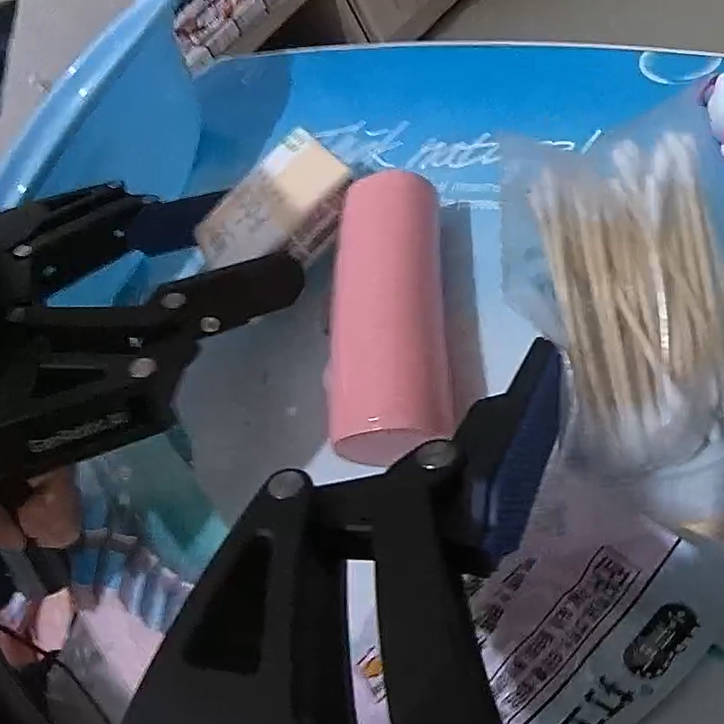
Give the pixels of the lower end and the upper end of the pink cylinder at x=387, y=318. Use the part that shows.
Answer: x=393, y=466 and x=397, y=170
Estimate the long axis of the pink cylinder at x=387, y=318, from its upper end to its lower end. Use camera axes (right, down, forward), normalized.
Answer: (-0.04, 0.88, -0.48)
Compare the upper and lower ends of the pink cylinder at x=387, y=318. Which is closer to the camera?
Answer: Lower.
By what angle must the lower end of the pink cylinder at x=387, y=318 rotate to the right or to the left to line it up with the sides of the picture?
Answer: Turn it right by 1 degree.
